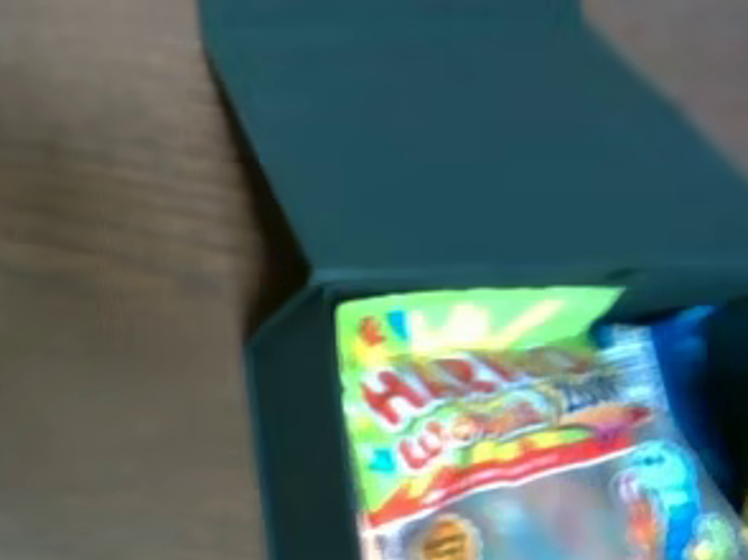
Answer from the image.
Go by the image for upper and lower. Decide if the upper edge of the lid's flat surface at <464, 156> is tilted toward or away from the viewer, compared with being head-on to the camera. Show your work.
Normal (right, down, forward): [0.32, -0.75, -0.58]
Result: Away
